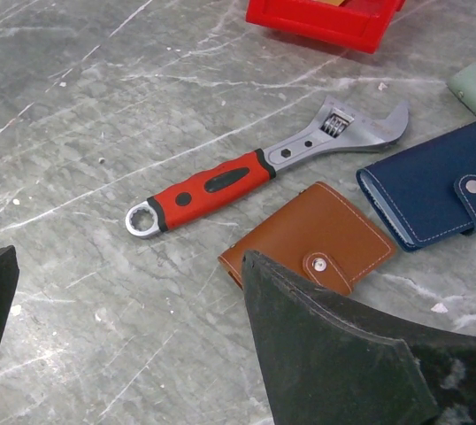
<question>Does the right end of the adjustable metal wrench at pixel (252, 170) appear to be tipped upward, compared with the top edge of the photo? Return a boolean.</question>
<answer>true</answer>
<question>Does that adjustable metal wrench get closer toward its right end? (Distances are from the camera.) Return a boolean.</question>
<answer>false</answer>
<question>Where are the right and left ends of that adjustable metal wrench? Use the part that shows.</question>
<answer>(404, 96) and (128, 230)</answer>
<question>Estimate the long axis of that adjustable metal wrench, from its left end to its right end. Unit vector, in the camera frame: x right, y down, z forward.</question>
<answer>x=0.88, y=-0.44, z=0.19</answer>
